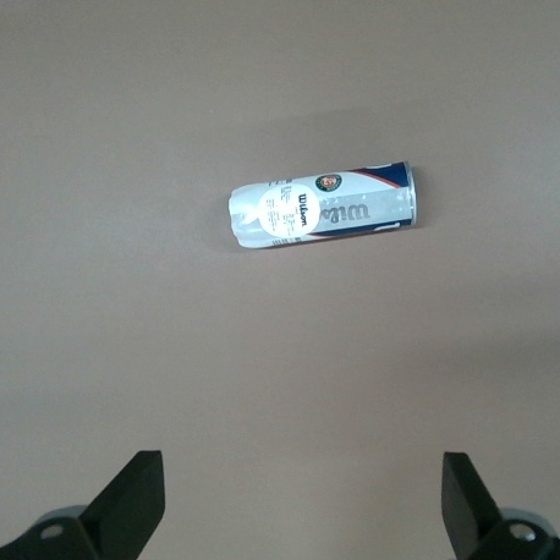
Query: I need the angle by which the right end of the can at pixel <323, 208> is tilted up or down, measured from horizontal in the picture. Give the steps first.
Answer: Ends: right <415, 190>; left <231, 226>
Result: 11° up
